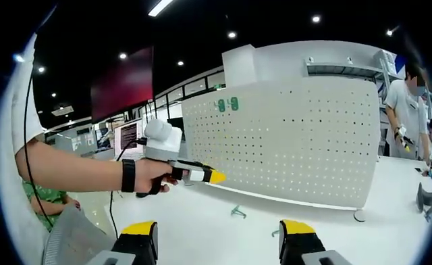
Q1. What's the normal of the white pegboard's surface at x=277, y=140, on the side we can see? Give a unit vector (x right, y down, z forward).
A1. (-0.62, 0.14, -0.77)

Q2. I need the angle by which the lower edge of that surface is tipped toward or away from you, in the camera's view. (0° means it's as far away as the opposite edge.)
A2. 10 deg away

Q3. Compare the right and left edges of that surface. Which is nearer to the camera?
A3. right

